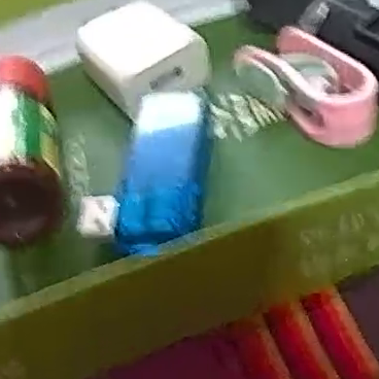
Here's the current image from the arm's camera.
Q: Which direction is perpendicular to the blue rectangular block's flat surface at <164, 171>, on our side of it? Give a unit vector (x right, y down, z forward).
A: [-0.18, -0.63, -0.76]
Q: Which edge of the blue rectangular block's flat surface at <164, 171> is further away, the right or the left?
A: The left edge
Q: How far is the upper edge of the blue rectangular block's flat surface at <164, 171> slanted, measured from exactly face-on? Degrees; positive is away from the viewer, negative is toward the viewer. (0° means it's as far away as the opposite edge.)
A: 42
